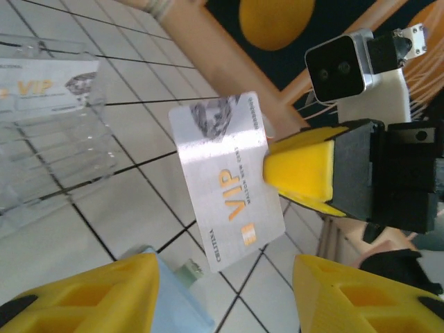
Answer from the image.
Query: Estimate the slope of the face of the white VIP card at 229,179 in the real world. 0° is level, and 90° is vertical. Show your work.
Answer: Normal (right, down, forward): (0.52, 0.02, -0.85)
Up: (0.65, -0.59, -0.48)
Result: 43°
